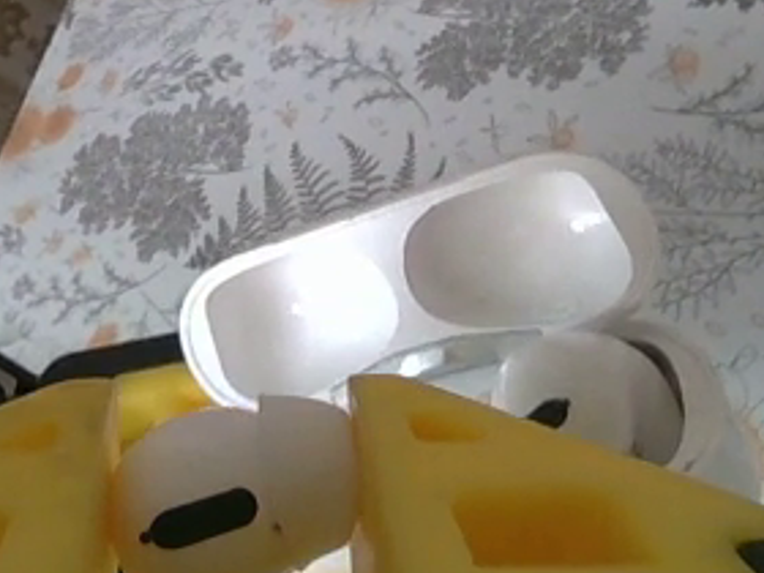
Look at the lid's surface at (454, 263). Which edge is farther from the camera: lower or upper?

Lower

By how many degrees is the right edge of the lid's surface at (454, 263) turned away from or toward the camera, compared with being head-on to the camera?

8° toward

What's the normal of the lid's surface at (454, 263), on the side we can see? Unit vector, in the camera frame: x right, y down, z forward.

x=-0.20, y=0.31, z=-0.93

